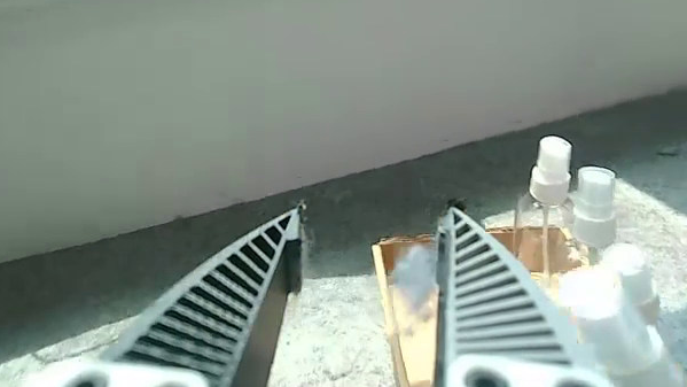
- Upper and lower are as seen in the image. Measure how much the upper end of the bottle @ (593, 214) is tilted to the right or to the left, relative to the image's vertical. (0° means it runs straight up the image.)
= 4° right
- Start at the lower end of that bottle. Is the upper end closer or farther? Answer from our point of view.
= closer
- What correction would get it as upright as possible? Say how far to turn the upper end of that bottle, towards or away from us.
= turn it 9° towards us
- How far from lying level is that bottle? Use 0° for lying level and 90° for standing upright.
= 79°
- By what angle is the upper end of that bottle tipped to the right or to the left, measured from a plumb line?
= 7° left
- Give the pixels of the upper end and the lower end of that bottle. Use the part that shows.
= (596, 166) and (589, 262)
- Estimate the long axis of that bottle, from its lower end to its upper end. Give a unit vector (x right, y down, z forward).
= (-0.13, -0.86, -0.49)
